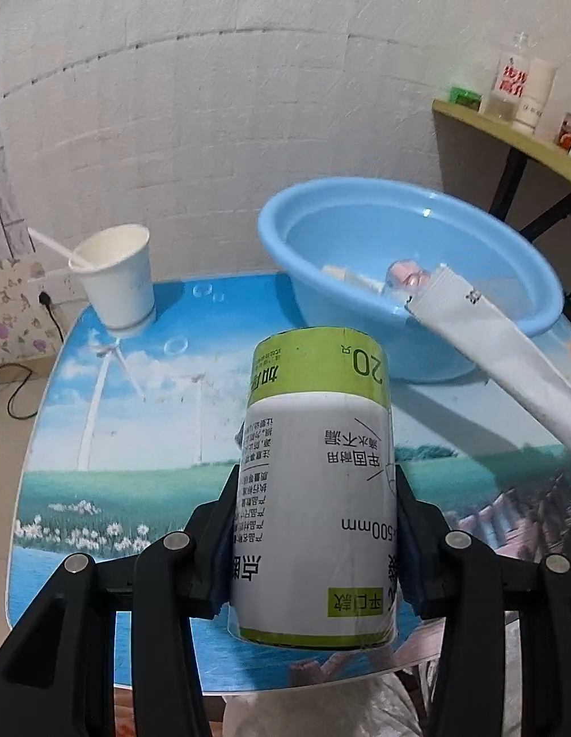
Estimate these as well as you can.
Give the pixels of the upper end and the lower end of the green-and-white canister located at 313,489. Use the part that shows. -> 320,326 and 306,649
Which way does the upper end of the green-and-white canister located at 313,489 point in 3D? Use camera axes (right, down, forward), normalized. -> (0.08, -0.84, 0.54)
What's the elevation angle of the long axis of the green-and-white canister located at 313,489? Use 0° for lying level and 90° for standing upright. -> 9°
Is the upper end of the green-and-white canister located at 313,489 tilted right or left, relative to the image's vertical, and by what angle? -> Right by 2°
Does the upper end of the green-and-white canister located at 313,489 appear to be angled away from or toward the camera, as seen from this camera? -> Away
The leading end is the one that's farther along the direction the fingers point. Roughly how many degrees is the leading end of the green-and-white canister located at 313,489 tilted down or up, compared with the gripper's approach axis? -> Up by 45°
